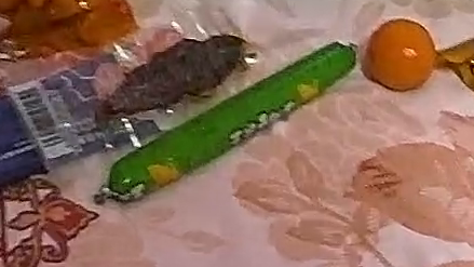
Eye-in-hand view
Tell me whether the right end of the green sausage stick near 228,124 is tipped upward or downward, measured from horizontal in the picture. upward
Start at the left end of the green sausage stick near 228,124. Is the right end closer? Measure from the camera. no
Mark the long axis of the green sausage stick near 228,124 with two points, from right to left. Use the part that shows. 355,47 and 99,200
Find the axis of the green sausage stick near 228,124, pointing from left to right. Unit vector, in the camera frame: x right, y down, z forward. [0.75, -0.45, 0.49]
